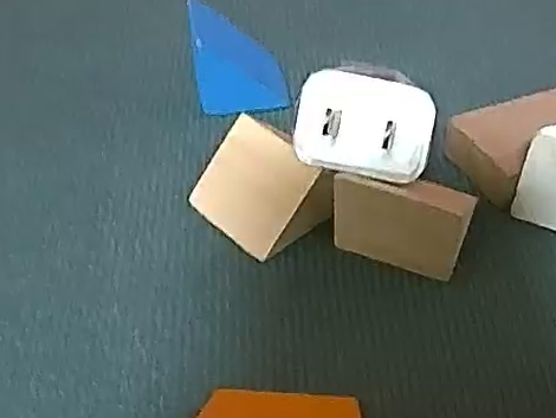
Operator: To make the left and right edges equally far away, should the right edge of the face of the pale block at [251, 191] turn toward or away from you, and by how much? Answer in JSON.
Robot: {"turn": "away", "degrees": 35}
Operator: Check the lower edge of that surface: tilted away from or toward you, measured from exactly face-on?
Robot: toward
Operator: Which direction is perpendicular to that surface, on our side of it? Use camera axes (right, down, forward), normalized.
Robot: x=-0.54, y=-0.15, z=-0.83
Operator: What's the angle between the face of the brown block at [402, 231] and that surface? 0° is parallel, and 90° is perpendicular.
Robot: 46°
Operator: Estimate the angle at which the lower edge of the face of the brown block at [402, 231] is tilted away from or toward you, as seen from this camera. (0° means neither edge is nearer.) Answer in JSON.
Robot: {"direction": "away", "degrees": 39}
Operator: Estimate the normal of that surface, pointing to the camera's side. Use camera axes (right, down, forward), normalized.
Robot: x=-0.34, y=0.60, z=-0.73
